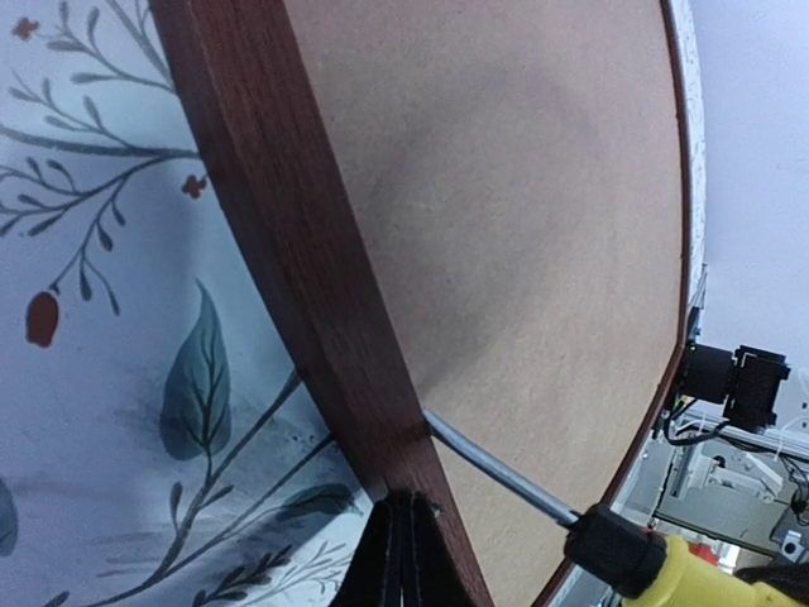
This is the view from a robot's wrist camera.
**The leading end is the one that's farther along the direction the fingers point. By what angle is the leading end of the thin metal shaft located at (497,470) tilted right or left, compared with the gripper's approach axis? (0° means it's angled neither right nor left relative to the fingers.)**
48° left.

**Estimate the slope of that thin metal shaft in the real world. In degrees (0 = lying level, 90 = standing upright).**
72°.

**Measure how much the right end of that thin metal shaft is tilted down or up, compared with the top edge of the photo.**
34° down.

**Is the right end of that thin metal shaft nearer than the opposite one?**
Yes.

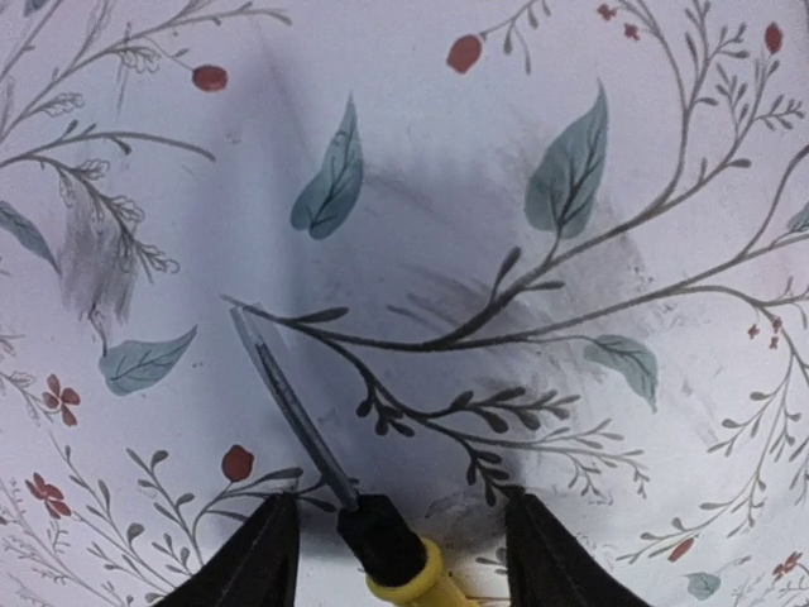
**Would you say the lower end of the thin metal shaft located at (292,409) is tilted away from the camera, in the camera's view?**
Yes.

